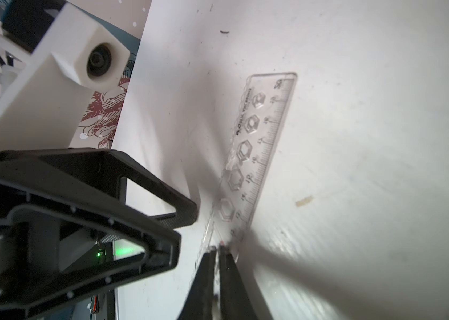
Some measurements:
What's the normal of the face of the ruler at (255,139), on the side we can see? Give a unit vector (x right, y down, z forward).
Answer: [-0.76, -0.10, -0.65]
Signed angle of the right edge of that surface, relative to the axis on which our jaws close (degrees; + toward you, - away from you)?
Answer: 52
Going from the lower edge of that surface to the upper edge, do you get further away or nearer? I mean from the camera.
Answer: Further away
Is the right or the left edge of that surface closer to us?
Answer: Right
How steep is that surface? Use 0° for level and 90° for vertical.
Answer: 1 degree
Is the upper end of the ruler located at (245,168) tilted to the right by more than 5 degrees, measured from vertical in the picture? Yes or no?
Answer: Yes
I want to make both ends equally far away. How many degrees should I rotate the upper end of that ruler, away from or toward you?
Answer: Turn it away from me by 10 degrees
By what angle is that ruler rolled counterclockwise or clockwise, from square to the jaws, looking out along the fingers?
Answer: CW by 15 degrees
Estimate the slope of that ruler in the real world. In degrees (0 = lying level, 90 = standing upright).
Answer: 1 degree
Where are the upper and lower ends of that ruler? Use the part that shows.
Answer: (273,68) and (217,267)
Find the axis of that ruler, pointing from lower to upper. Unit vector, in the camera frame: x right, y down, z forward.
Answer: [0.27, -0.95, -0.13]
